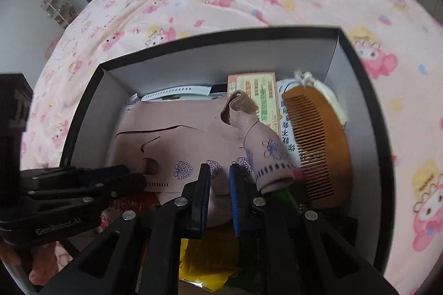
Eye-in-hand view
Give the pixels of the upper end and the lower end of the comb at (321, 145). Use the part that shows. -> (299, 85) and (334, 207)
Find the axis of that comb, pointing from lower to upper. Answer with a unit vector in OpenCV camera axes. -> (-0.12, -0.95, 0.30)
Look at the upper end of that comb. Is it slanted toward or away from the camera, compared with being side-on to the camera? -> away
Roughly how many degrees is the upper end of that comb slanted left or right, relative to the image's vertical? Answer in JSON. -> {"direction": "left", "degrees": 16}
